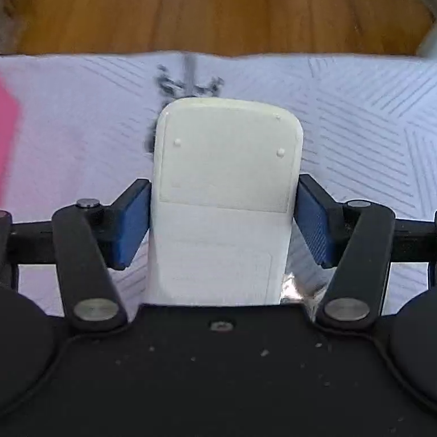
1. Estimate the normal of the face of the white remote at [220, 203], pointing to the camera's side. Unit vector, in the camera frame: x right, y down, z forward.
(-0.04, 0.26, -0.97)
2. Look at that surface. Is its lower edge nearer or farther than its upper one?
farther
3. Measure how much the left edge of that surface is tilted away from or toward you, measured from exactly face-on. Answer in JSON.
{"direction": "away", "degrees": 2}
